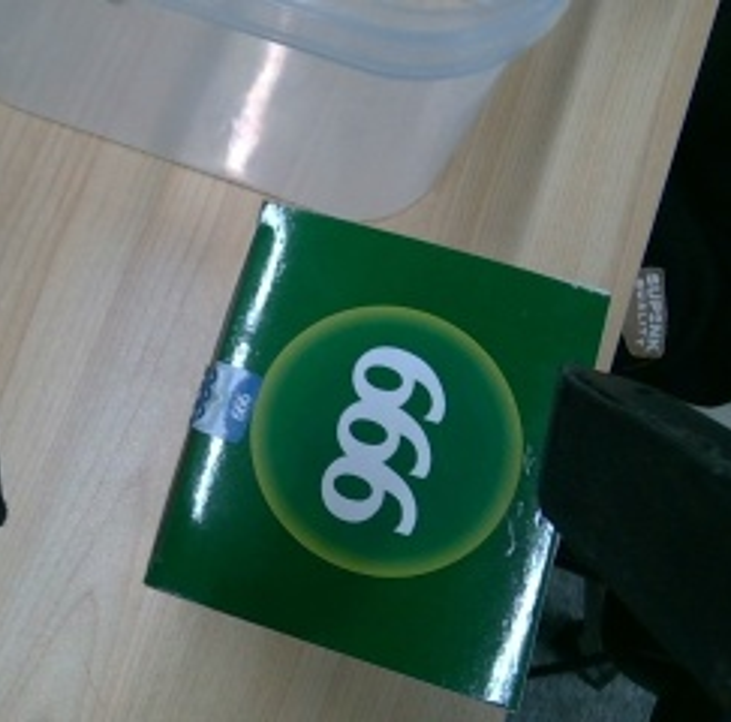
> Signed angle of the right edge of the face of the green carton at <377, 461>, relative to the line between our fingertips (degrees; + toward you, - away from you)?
4
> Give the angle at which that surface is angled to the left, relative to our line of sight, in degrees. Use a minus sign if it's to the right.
-11
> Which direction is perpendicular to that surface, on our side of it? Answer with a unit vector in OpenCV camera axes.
[0.16, -0.17, -0.97]
